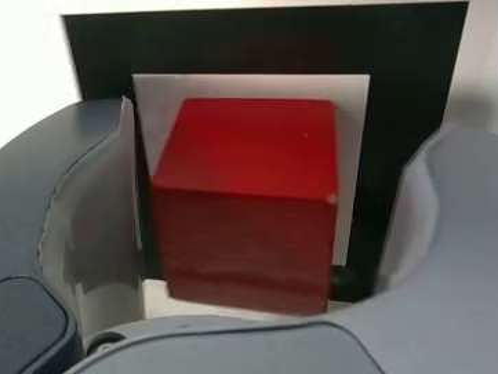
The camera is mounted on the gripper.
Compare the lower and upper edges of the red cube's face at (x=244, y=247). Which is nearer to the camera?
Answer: upper
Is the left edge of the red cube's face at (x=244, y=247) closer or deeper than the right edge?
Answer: deeper
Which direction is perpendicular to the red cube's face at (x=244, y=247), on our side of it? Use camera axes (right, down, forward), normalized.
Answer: (-0.13, 0.60, -0.79)
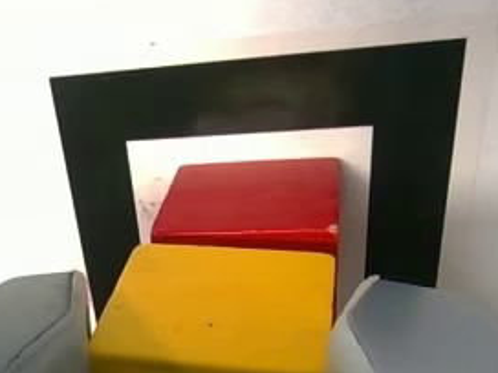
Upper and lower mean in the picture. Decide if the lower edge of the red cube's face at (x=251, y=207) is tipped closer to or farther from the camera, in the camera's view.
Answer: closer
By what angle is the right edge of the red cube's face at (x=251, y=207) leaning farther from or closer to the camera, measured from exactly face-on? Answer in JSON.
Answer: {"direction": "closer", "degrees": 7}
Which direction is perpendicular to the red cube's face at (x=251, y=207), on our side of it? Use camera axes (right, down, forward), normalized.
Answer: (-0.06, -0.91, -0.40)
